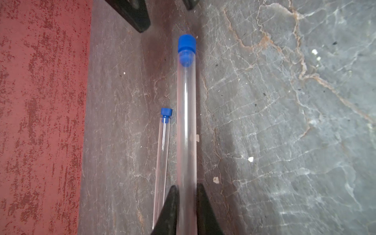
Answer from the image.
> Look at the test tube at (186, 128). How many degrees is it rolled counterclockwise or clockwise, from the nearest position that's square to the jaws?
1° counterclockwise
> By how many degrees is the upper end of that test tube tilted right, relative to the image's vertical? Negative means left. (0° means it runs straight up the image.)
-1
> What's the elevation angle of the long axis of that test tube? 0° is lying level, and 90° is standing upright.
4°
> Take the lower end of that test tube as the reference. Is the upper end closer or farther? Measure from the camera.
farther
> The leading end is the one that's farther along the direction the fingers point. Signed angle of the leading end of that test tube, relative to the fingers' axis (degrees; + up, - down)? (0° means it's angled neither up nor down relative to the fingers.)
51
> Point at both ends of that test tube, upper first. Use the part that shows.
(185, 34) and (187, 234)
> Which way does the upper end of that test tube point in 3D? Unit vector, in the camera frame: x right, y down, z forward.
[-0.01, -0.98, 0.21]
